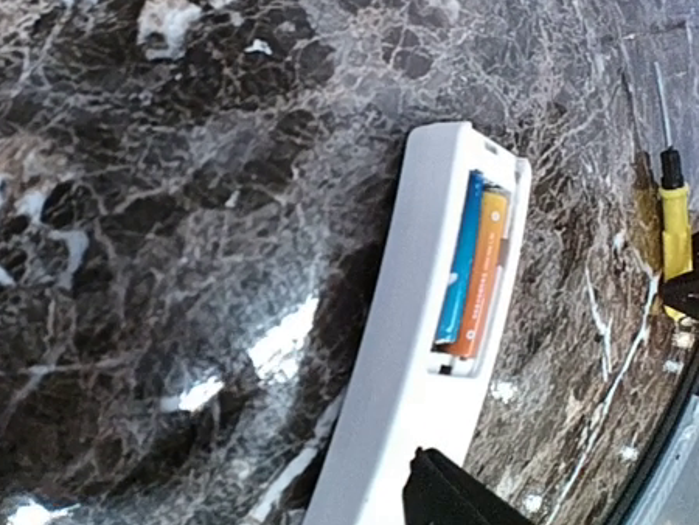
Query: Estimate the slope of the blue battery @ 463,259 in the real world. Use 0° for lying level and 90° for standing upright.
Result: 2°
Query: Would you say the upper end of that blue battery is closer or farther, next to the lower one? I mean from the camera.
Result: farther
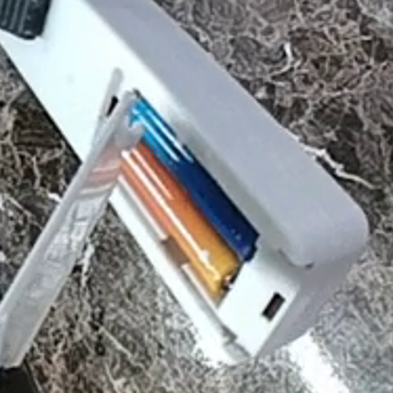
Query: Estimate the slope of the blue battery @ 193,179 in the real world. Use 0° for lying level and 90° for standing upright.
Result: 6°
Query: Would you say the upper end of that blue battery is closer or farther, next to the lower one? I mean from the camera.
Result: farther
